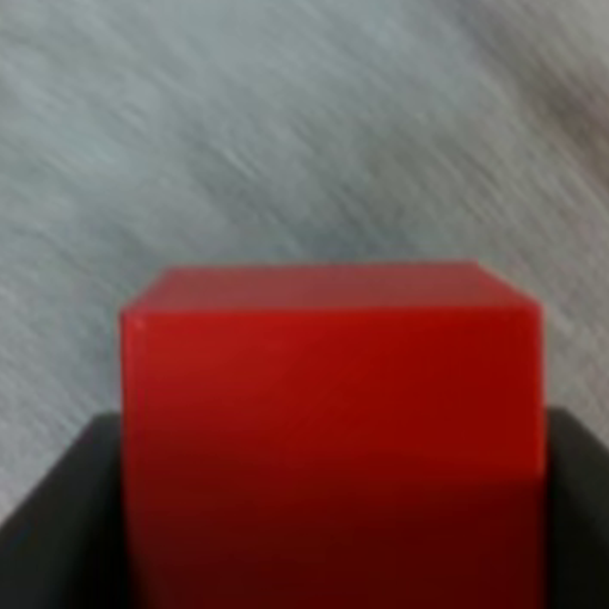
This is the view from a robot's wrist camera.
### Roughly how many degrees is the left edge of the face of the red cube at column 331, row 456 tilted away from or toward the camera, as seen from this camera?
5 deg toward.

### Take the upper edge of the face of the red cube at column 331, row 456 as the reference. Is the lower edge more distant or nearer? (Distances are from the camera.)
More distant.

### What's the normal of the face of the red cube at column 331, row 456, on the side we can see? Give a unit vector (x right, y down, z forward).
x=0.06, y=0.08, z=-1.00

